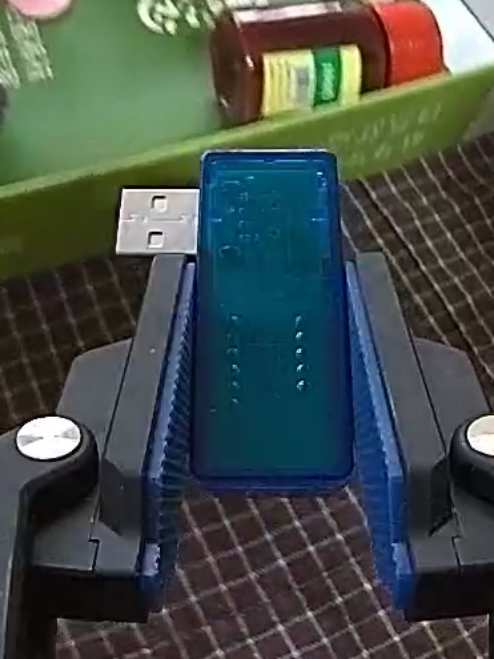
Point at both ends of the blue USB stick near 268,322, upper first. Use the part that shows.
265,149 and 272,493
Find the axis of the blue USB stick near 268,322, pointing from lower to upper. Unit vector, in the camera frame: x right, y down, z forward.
[-0.01, -0.98, 0.20]
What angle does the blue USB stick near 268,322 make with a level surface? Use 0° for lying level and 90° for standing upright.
13 degrees.
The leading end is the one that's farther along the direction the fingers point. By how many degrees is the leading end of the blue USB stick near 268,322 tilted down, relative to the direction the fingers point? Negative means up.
-45
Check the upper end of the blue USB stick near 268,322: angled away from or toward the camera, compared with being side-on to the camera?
Away from the camera.
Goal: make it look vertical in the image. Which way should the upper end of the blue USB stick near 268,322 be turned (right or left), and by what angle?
Turn it 1 degree right.
